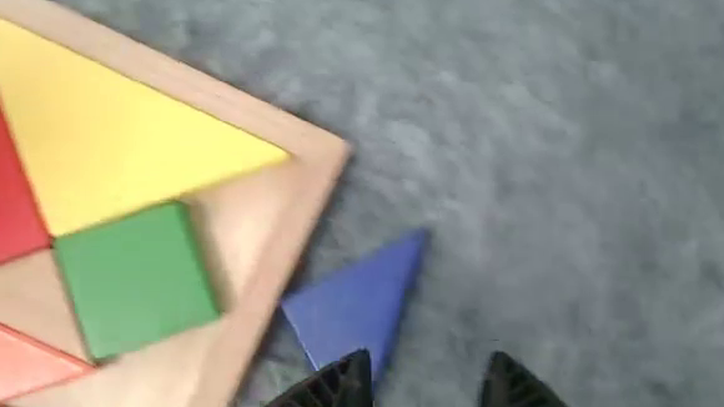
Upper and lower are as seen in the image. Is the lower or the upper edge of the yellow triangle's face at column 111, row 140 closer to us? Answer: lower
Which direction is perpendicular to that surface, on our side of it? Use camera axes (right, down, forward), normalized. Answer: [0.03, -0.13, -0.99]
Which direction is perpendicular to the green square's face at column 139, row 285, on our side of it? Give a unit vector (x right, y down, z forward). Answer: [0.01, -0.15, -0.99]
